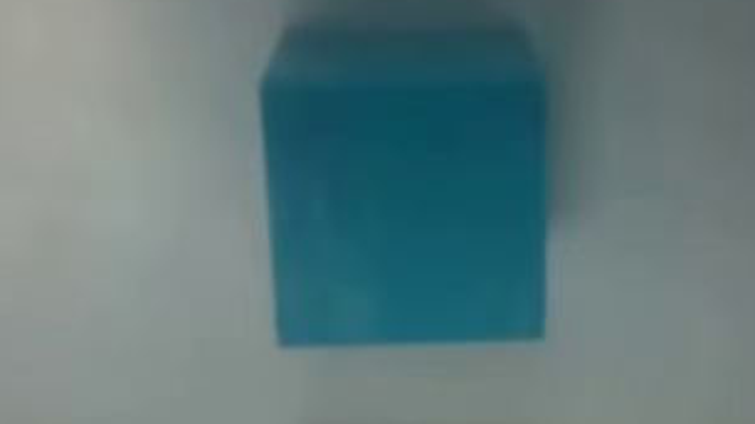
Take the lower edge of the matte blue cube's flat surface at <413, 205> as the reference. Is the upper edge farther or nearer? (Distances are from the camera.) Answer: nearer
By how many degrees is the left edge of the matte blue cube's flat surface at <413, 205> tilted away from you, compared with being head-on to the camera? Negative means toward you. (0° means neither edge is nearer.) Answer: -2
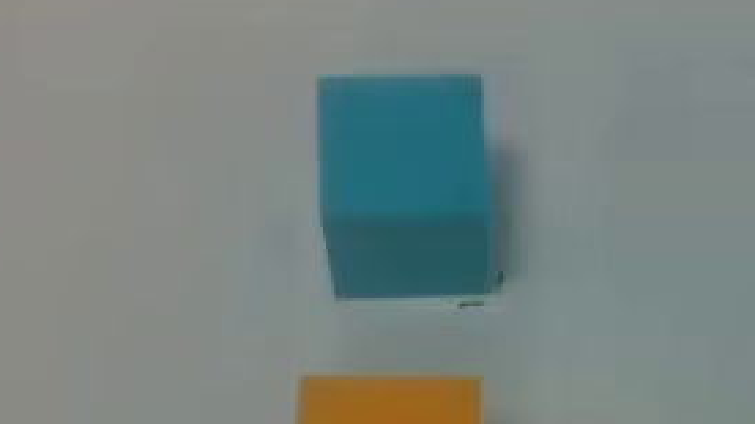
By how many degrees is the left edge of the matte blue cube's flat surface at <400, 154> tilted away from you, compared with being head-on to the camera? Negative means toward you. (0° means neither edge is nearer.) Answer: 1
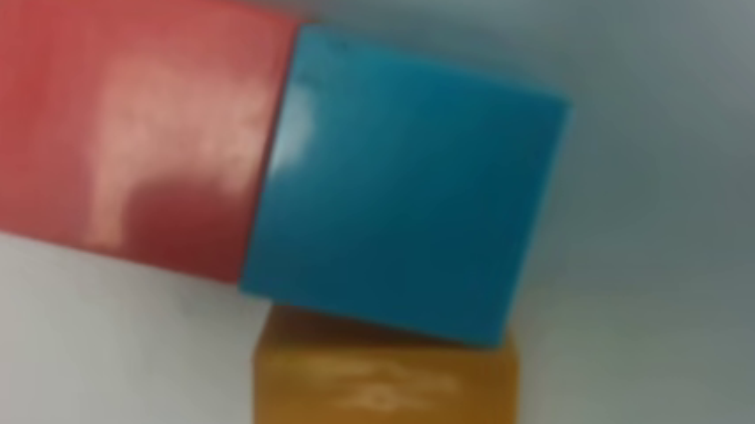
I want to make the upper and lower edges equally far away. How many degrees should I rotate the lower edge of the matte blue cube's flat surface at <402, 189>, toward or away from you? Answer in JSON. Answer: {"turn": "toward", "degrees": 8}
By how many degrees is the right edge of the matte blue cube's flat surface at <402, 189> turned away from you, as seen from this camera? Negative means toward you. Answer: 2
